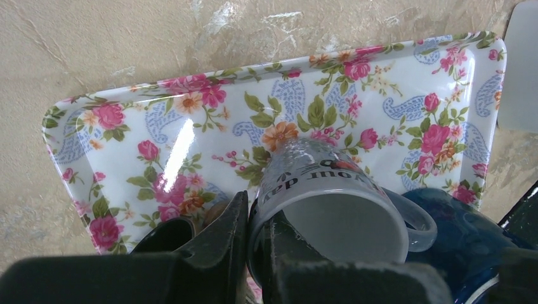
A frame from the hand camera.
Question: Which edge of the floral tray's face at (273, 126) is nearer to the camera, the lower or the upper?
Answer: Upper.

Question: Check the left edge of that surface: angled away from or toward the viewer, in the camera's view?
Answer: Toward.

